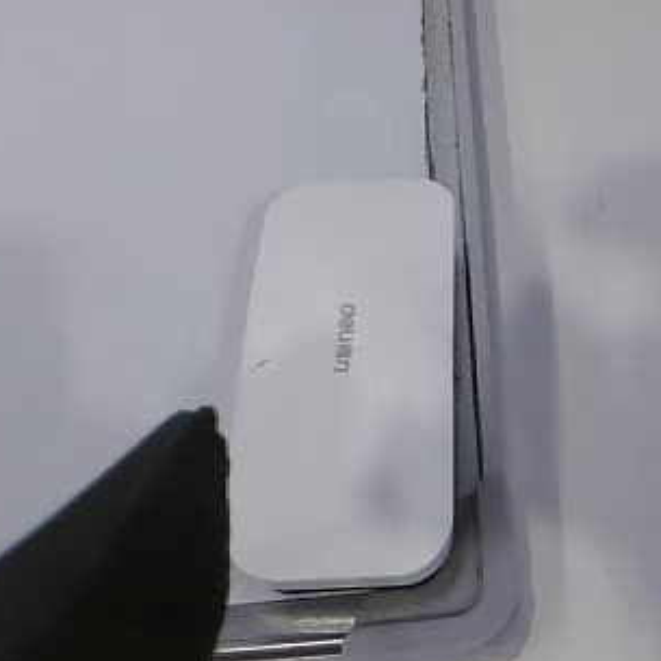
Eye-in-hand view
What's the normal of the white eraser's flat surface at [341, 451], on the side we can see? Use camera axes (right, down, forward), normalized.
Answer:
x=-0.16, y=-0.42, z=-0.89
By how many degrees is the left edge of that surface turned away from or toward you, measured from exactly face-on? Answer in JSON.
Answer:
{"direction": "away", "degrees": 9}
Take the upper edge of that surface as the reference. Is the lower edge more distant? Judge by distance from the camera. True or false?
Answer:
False.
